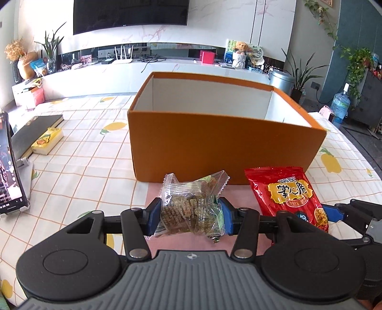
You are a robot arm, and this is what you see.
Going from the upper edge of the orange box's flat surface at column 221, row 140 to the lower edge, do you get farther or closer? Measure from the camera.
farther
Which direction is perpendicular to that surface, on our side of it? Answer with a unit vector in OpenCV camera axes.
(0.05, 0.63, -0.78)
